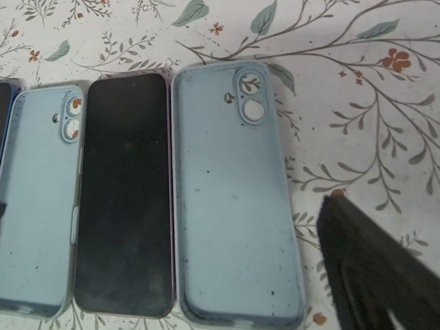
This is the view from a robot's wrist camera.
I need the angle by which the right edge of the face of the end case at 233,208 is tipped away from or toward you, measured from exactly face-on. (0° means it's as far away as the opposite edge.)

toward me by 8°

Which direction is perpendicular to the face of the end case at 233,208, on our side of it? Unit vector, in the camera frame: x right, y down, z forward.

(-0.16, -0.06, -0.98)

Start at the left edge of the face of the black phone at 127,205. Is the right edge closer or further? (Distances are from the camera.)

closer

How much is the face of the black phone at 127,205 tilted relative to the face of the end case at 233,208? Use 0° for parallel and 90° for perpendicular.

2°

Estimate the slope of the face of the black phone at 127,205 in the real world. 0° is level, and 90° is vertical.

2°

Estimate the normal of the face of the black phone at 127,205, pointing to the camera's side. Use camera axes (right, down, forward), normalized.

(-0.15, -0.04, -0.99)

